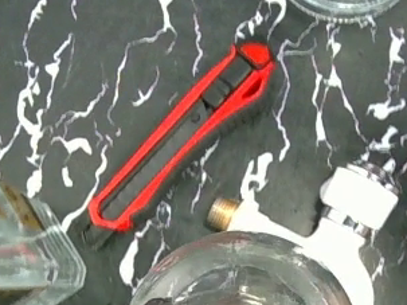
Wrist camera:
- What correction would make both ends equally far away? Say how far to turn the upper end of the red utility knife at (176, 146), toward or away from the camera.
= Turn it 3 degrees toward the camera
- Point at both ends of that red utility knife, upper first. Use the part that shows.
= (270, 49) and (84, 241)
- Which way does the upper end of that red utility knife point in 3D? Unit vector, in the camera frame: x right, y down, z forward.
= [0.70, -0.71, 0.08]
